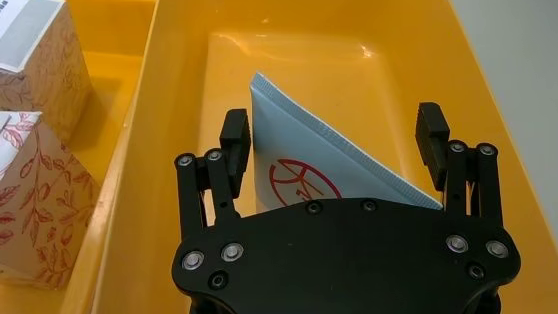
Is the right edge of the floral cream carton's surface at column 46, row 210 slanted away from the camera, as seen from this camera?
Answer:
Yes.
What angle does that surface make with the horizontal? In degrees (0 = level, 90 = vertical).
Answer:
90 degrees.
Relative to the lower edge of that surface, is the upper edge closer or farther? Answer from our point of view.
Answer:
Closer.
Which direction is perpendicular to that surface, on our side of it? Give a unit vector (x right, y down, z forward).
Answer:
x=0.99, y=0.12, z=0.02
